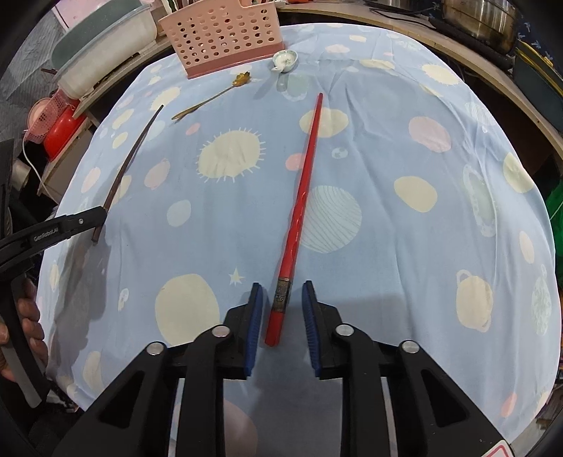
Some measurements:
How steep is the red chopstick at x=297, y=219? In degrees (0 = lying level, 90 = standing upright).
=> 2 deg
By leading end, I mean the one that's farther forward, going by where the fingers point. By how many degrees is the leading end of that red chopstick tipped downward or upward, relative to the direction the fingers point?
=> Upward by 52 deg
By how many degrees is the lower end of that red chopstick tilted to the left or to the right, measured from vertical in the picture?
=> To the left by 11 deg
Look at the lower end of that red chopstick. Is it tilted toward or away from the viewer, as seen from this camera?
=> Toward the viewer
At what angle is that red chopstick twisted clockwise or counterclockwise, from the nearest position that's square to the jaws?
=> Clockwise by 14 deg
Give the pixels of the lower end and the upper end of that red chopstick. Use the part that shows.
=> x=270, y=346 and x=321, y=93
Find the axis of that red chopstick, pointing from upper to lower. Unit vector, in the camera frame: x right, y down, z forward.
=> x=-0.20, y=0.88, z=-0.42
